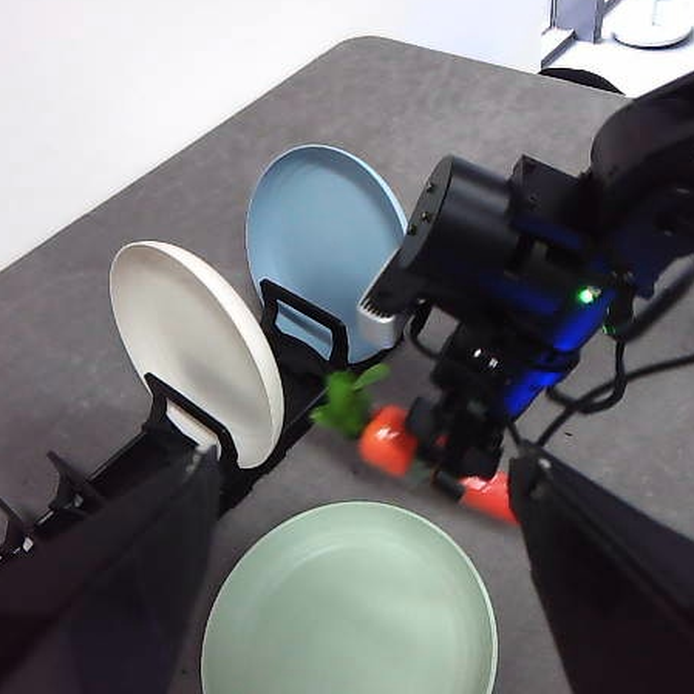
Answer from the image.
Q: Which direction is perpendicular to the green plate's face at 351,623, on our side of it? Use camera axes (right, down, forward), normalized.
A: x=-0.16, y=-0.64, z=-0.75
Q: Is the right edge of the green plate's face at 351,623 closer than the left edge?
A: yes
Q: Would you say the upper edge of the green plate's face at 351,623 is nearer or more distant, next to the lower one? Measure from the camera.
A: more distant
